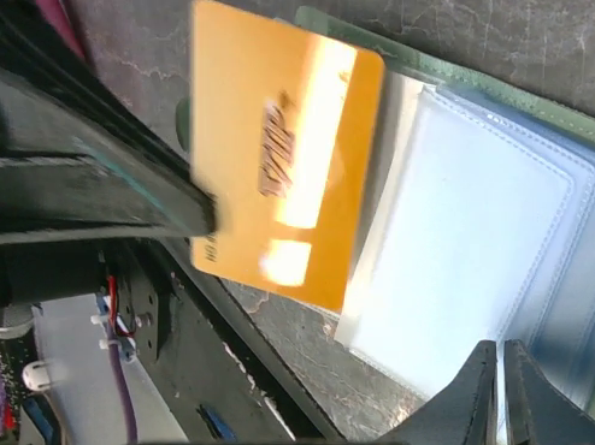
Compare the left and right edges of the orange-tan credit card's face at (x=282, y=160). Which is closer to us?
right
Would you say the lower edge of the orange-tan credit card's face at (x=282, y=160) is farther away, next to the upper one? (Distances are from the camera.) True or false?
true
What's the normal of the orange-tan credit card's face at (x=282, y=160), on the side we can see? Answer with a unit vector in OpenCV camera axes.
(-0.46, 0.31, -0.84)
